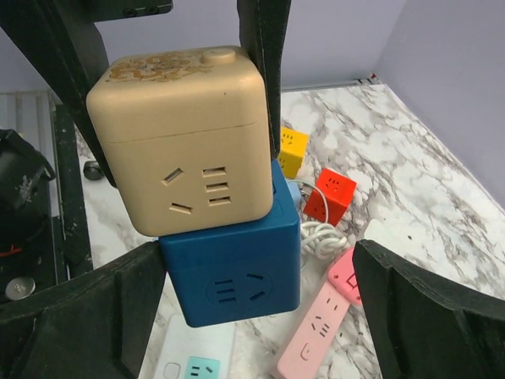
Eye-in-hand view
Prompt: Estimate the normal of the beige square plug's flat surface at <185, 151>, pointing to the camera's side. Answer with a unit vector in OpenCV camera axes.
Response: x=0.14, y=0.46, z=-0.88

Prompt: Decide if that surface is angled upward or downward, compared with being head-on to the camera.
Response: down

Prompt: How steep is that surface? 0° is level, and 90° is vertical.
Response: 66°

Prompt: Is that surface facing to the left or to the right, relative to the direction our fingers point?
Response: right

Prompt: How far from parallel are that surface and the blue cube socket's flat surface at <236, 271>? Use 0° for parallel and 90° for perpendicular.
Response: 3°

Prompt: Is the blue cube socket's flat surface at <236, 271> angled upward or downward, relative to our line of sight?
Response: down

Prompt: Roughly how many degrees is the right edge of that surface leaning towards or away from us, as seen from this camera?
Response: 10° away

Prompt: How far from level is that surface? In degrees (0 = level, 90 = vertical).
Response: 69°

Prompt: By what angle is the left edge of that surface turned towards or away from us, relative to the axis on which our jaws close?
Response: 12° towards

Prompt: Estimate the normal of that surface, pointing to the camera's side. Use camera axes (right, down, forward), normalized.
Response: x=0.16, y=0.50, z=-0.85

